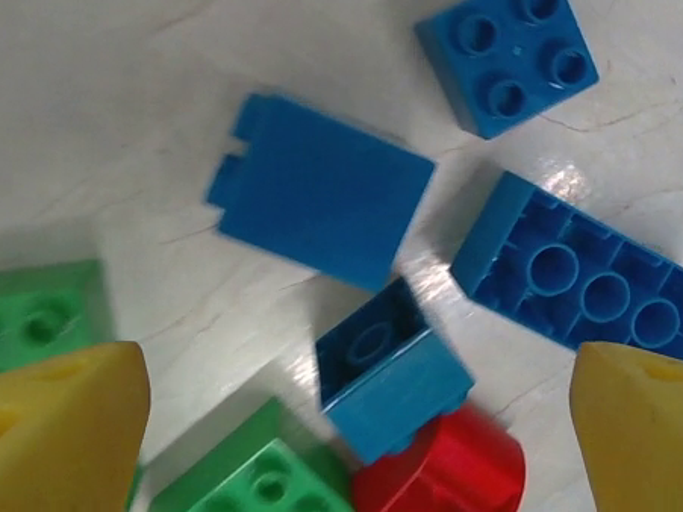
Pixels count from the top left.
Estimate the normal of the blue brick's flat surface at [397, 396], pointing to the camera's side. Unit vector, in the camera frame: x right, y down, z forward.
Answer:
(0.10, 0.32, -0.94)
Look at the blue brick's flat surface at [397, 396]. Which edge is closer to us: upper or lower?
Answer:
The upper edge.
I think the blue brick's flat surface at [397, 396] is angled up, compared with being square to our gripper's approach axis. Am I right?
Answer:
Yes.
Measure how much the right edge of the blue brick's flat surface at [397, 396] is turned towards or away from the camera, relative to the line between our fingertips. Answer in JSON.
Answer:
{"direction": "away", "degrees": 7}
